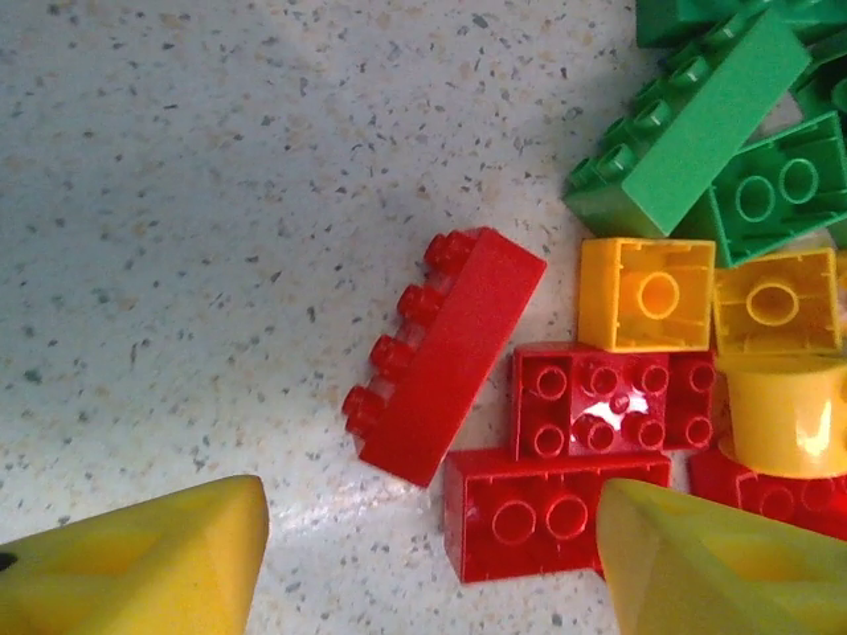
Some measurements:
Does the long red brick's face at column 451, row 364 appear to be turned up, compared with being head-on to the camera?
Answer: No.
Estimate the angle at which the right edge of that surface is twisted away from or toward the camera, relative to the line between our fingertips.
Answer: 10° away.
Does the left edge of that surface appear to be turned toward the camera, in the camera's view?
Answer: Yes.
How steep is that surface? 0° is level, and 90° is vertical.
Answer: 3°.
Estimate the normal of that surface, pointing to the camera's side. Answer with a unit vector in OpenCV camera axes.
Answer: x=0.16, y=0.09, z=-0.98
